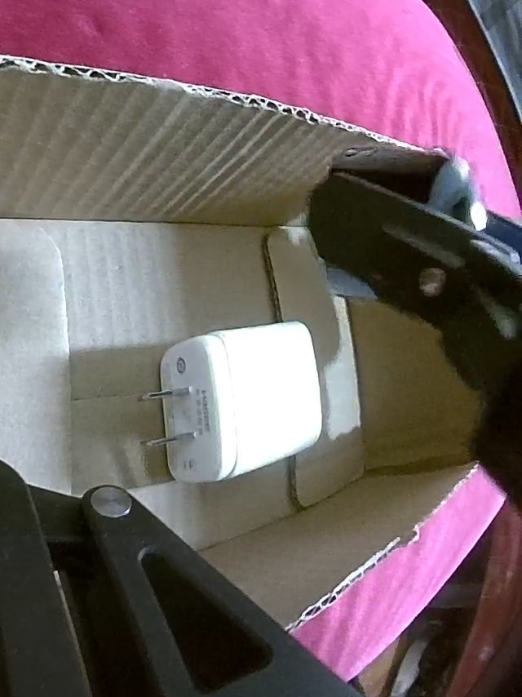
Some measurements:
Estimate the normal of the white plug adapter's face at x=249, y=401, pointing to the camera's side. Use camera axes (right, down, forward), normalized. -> [0.67, -0.19, -0.72]
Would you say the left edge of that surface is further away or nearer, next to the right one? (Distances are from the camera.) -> nearer
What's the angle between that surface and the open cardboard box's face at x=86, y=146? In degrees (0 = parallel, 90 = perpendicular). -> 89°
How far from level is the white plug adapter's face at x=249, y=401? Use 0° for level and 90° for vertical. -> 1°
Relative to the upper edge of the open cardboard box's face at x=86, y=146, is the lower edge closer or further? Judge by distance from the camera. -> further
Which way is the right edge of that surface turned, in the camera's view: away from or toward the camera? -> away from the camera
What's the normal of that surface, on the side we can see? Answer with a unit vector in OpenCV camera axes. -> [0.19, 0.97, -0.11]
